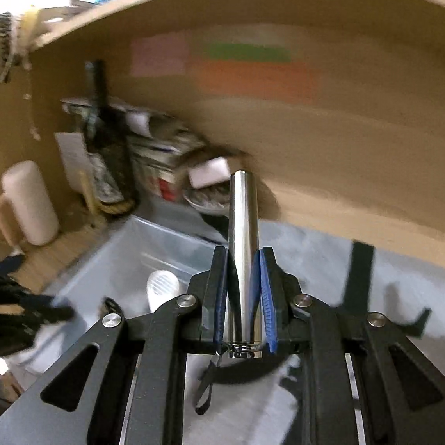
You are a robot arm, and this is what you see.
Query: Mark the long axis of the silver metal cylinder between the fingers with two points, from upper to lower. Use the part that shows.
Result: <244, 170> and <241, 358>
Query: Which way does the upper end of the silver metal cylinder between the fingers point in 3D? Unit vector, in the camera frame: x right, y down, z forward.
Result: x=0.06, y=-0.85, z=0.52
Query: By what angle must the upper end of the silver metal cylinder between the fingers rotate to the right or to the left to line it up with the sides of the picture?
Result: Turn it to the left by 1 degree.
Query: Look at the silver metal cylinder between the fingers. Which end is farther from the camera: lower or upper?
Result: The upper end.
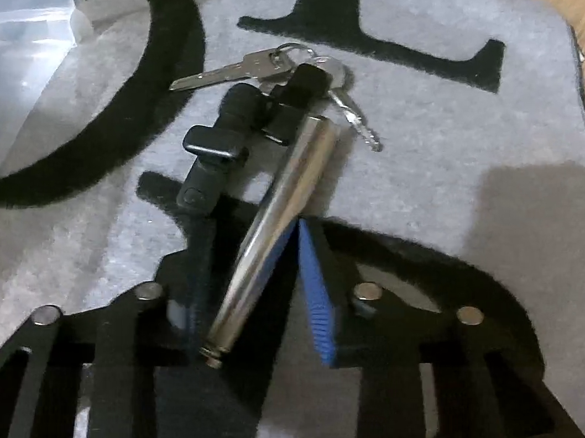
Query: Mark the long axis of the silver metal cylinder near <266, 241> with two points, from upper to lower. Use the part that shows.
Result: <322, 116> and <206, 361>
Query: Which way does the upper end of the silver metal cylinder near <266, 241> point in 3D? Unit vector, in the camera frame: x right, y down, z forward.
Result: x=0.38, y=-0.88, z=0.27
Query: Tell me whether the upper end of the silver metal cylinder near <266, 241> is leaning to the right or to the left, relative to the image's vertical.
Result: To the right.
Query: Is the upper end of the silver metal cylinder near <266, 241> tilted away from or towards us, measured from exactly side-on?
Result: Away from us.
